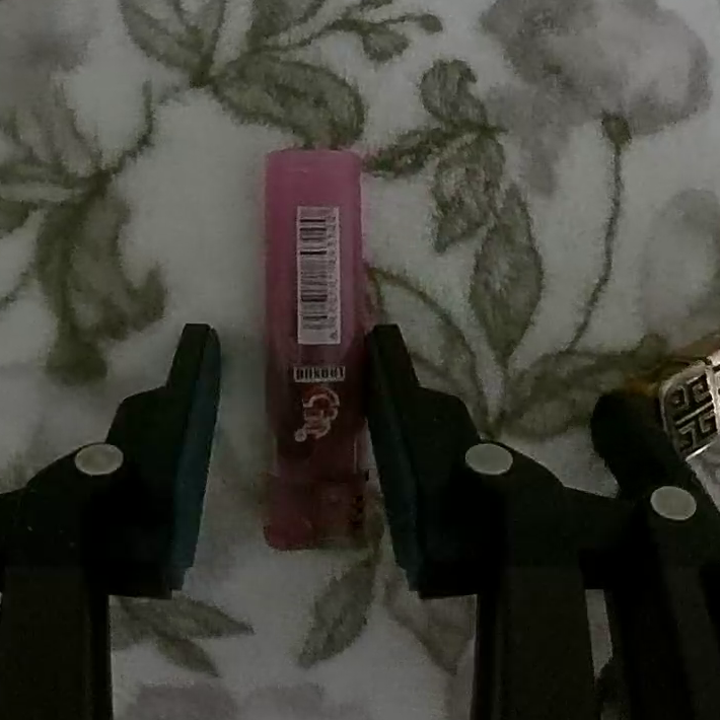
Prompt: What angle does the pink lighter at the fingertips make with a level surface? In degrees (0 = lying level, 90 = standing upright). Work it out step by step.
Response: Ends: lower (320, 548); upper (309, 149)
Axis, upper to lower (right, down, forward): x=0.03, y=0.99, z=0.11
Up: x=0.14, y=0.06, z=-0.99
Result: 3°

